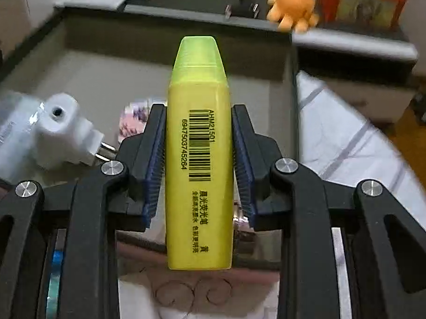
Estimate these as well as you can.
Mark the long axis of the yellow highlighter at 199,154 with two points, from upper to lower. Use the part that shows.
200,36 and 198,269

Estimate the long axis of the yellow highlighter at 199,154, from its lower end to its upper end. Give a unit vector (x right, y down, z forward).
[-0.01, -0.99, 0.17]

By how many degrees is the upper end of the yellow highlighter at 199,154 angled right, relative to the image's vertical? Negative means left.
1

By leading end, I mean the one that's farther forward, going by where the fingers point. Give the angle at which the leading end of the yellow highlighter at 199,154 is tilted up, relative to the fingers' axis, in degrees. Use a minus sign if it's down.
42

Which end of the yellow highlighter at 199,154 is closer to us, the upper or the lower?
lower

